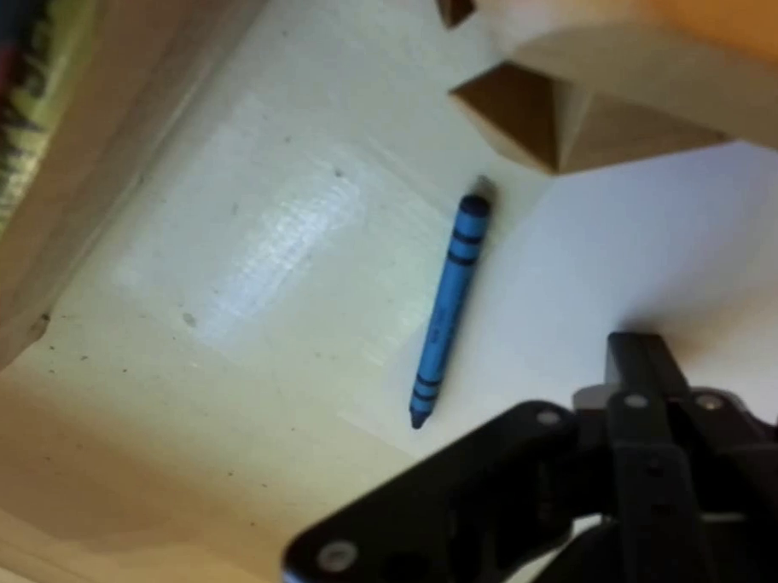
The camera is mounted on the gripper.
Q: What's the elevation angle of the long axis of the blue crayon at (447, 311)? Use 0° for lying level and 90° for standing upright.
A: 1 deg
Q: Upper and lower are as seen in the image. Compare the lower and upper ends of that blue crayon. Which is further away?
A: the lower end
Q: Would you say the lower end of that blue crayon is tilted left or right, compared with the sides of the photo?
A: left
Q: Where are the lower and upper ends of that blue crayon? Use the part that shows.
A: (415, 428) and (479, 195)
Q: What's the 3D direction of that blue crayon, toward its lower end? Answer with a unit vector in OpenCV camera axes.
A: x=-0.14, y=0.75, z=0.65
